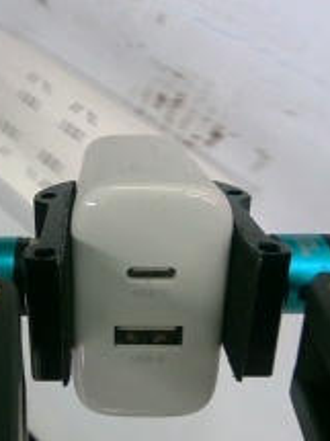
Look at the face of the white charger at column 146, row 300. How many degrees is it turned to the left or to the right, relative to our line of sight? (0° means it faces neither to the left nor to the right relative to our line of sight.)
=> 6° to the right.
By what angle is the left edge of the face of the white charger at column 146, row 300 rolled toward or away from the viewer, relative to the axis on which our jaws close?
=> 1° away from the viewer.
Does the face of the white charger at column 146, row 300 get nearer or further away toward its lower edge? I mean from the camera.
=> Further away.
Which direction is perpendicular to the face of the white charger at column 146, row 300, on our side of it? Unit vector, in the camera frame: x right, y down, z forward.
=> (0.14, 0.32, -0.94)
